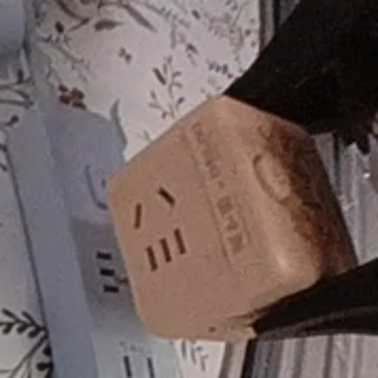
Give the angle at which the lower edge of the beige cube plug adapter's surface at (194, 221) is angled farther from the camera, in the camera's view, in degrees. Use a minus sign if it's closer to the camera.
-6
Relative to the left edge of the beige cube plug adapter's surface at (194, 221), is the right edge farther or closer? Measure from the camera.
Closer.
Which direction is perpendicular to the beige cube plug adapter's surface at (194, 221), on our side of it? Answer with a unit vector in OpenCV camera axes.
x=-0.65, y=-0.10, z=-0.75
